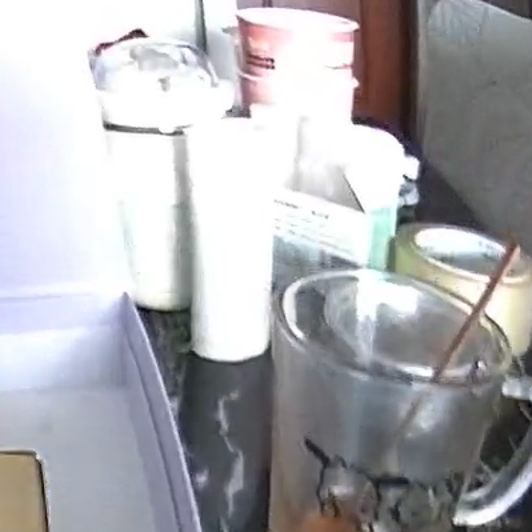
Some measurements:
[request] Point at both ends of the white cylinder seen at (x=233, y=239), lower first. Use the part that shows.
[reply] (x=226, y=362) and (x=234, y=118)
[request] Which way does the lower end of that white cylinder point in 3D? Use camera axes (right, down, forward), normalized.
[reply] (-0.09, 0.93, 0.37)
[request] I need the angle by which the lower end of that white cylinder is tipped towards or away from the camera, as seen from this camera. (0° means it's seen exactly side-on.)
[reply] Away by 21 degrees
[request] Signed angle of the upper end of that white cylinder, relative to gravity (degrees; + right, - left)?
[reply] 2
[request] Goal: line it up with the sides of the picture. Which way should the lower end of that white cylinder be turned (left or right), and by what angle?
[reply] Turn it right by 2 degrees
